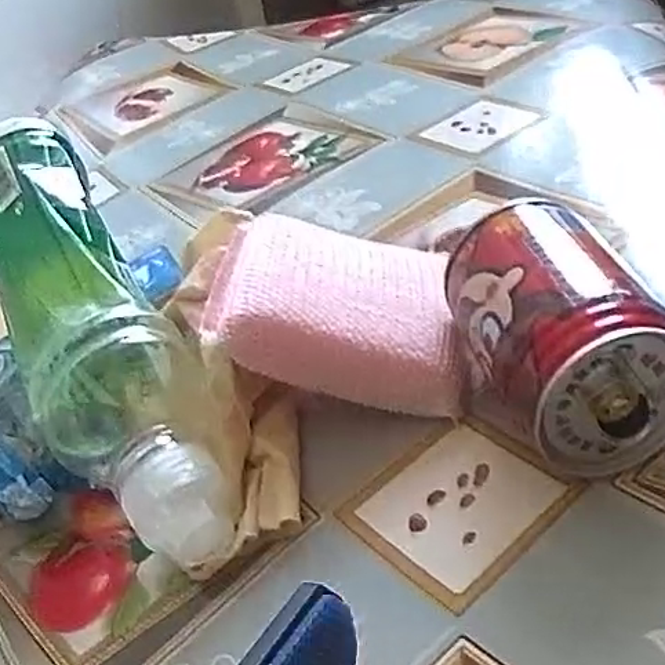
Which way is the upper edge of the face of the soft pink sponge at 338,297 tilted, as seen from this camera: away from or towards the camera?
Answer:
Away.
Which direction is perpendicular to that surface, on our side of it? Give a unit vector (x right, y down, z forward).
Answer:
(0.15, -0.76, -0.63)
